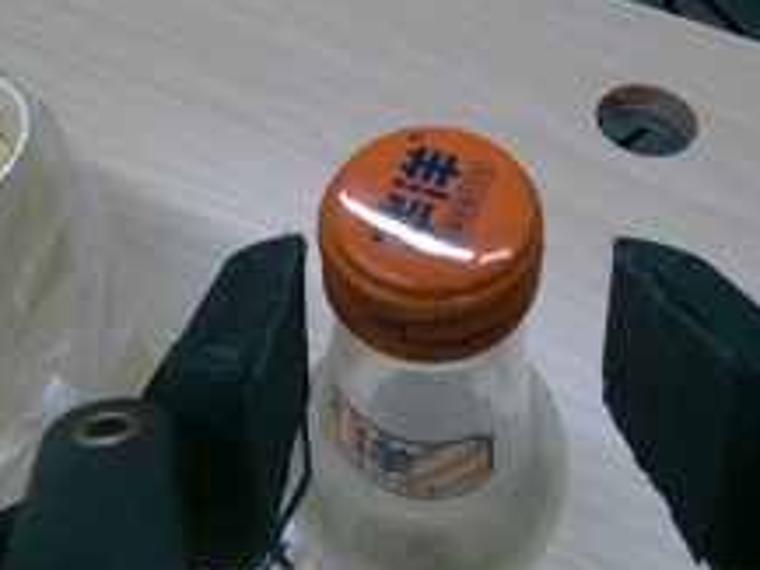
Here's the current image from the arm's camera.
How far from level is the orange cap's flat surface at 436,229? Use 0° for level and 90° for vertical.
1 degree.
